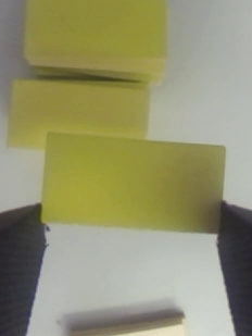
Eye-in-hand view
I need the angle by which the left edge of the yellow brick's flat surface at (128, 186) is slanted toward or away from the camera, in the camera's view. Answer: toward by 2°
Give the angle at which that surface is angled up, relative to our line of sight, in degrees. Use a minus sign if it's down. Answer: -4
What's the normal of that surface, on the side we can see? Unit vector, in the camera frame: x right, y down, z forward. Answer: x=0.03, y=0.03, z=-1.00
